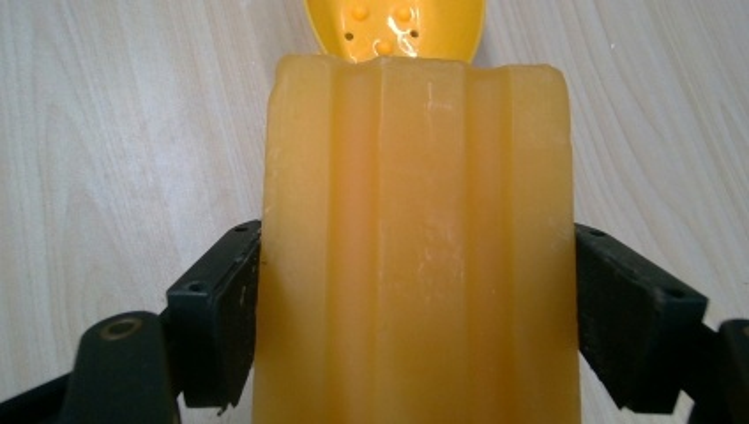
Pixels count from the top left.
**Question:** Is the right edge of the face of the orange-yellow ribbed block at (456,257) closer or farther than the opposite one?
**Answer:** farther

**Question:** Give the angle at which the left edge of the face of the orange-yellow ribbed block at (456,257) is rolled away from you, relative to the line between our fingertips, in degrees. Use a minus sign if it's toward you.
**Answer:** -4

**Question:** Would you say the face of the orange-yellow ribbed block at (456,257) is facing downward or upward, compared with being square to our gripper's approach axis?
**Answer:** up

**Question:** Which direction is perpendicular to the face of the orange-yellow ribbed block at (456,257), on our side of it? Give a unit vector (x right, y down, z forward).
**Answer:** (0.08, -0.10, -0.99)

